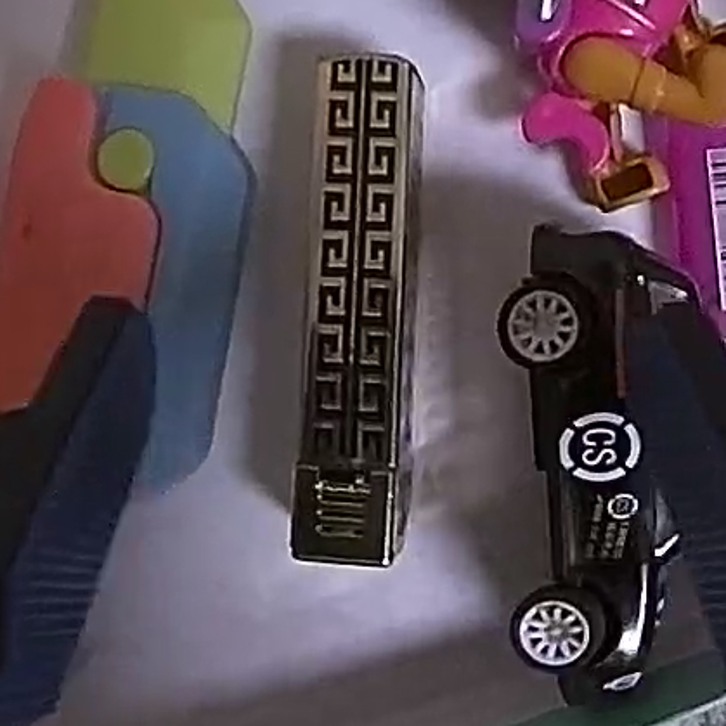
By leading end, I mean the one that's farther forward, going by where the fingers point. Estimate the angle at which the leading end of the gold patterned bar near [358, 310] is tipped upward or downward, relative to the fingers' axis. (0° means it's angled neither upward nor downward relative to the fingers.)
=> 59 degrees upward
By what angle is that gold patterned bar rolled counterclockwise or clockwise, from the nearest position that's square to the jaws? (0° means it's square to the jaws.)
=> 3 degrees clockwise
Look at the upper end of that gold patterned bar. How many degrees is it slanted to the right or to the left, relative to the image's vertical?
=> 3 degrees to the right
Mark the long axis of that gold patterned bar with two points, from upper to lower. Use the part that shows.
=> [370, 53] and [347, 565]
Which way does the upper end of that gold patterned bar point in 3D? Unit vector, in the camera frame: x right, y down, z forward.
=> [0.04, -1.00, -0.01]
